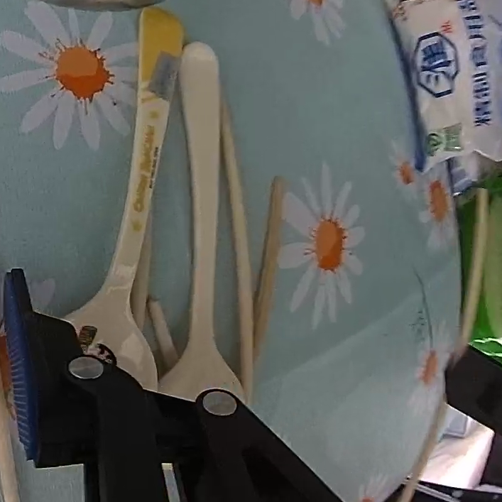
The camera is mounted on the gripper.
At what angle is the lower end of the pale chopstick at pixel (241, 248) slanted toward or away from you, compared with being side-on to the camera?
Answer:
Away from me by 3°.
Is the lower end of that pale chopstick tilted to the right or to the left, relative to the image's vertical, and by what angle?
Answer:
To the right by 5°.
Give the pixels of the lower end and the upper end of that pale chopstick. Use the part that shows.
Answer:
(244, 402) and (218, 96)
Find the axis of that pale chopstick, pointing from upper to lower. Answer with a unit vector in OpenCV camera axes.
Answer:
[0.11, 0.99, 0.05]
